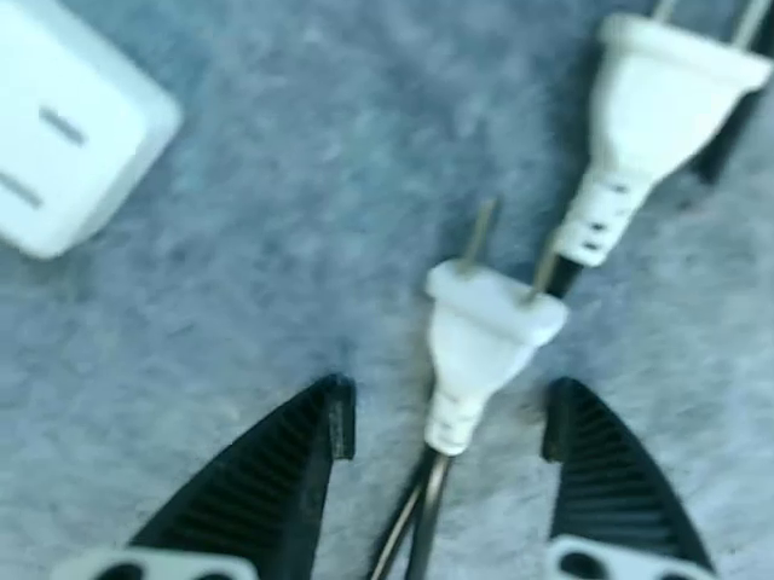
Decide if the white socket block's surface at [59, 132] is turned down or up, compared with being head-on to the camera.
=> down
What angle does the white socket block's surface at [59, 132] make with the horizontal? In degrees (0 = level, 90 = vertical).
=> 4 deg
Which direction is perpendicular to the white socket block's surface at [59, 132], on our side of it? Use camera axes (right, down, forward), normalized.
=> x=0.04, y=0.42, z=-0.91
